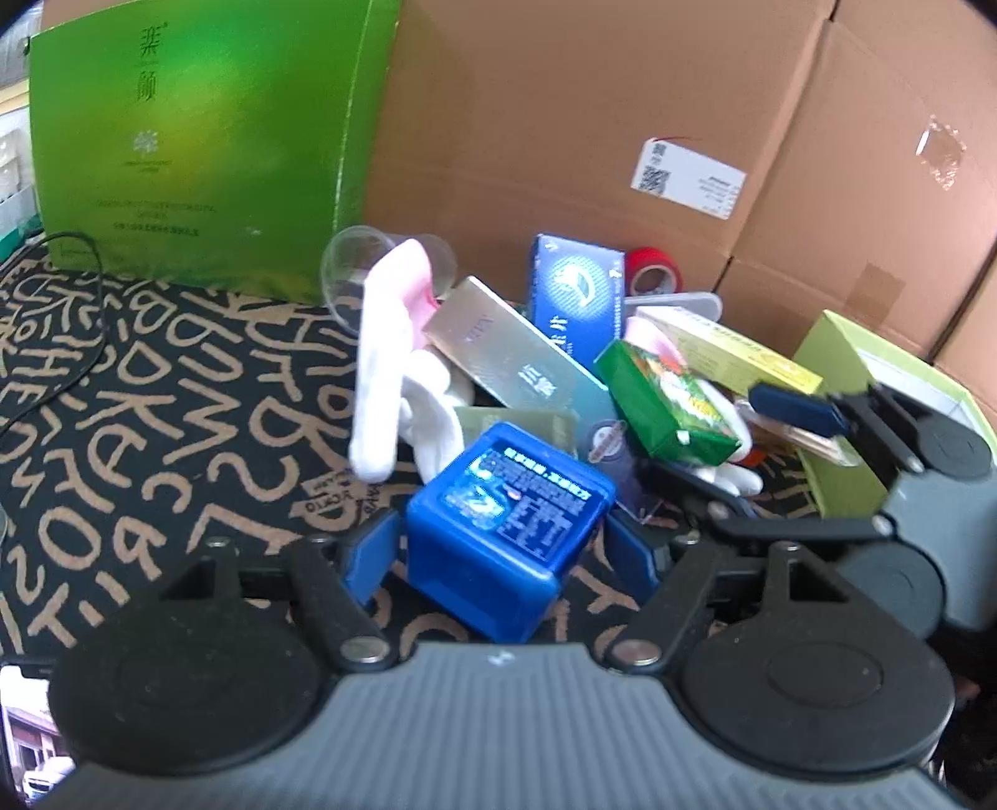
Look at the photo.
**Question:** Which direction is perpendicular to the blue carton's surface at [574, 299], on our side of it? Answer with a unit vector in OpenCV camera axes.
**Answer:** (0.20, -0.15, -0.97)

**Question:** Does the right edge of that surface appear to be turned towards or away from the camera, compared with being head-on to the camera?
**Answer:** Away

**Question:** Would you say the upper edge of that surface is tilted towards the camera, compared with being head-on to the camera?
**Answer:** No

